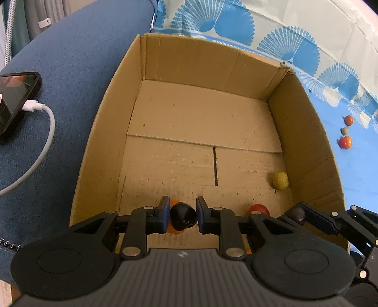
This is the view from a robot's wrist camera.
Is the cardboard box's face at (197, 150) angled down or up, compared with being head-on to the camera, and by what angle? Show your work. Normal (right, down, forward): [0.18, -0.45, -0.87]
Result: up by 29°
